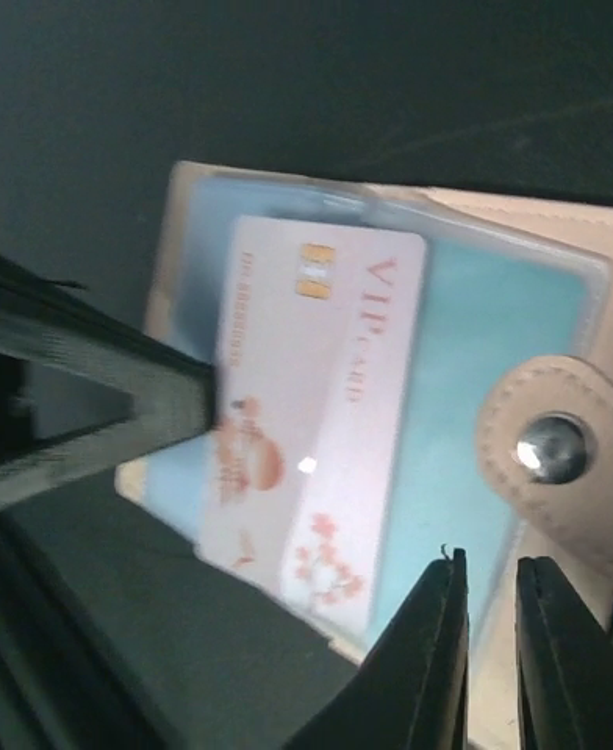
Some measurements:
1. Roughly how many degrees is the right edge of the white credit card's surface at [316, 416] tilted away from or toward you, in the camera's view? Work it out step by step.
Normal (right, down, forward): x=-0.67, y=0.00, z=-0.74
Result: 41° toward me.
